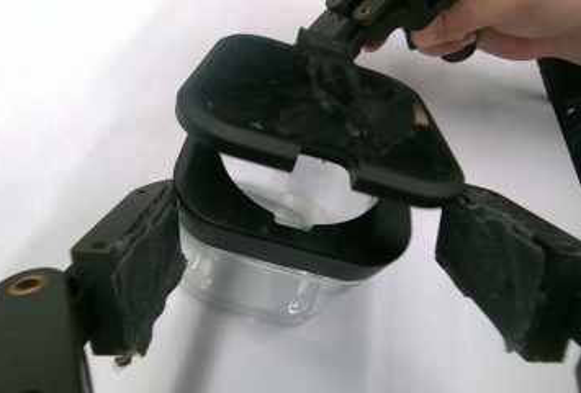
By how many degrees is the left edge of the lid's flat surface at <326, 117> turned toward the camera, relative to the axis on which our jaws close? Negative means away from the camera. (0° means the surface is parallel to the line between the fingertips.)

12

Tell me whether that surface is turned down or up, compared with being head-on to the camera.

Up.

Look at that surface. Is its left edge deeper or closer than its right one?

Closer.

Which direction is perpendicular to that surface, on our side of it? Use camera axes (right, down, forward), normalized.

(0.25, -0.66, -0.71)

